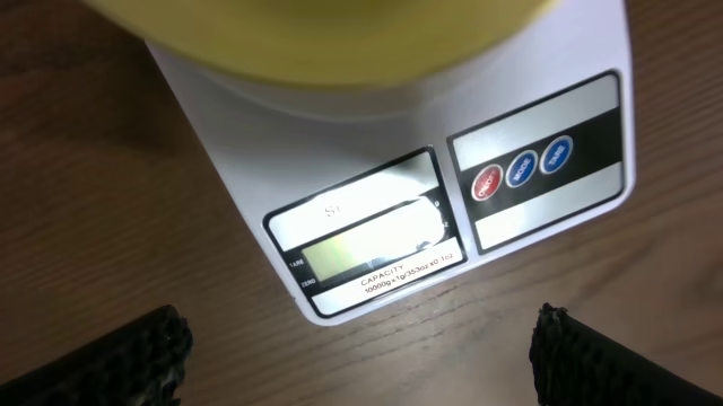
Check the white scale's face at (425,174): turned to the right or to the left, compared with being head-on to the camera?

to the right

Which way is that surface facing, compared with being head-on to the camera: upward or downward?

downward

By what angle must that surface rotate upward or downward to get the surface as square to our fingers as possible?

turn it downward by 4 degrees

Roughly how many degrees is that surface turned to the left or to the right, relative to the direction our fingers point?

to the right by 9 degrees

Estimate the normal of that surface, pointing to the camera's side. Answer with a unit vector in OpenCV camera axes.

[0.14, 0.37, -0.92]

